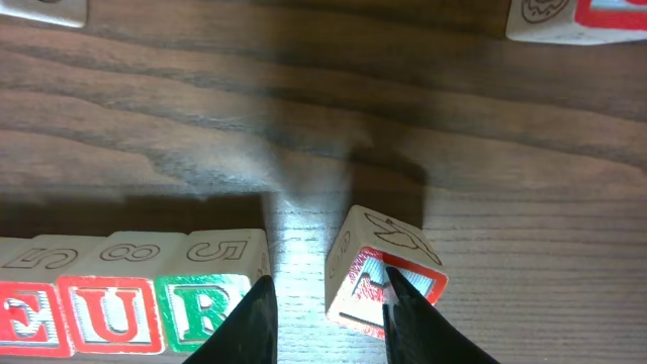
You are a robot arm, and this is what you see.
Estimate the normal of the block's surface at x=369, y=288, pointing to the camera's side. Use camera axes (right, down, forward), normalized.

[-0.04, 0.18, -0.98]

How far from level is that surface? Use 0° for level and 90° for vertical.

8°

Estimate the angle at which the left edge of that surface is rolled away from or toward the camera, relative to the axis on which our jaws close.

away by 3°

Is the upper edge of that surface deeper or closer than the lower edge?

closer

